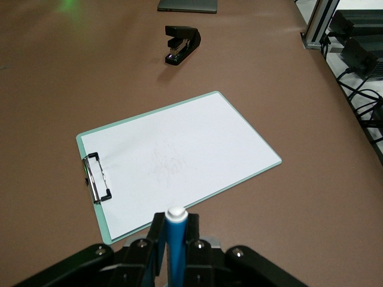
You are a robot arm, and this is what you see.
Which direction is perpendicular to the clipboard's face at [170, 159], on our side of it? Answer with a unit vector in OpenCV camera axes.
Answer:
x=0.03, y=-0.65, z=-0.76
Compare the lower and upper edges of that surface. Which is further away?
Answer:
Upper
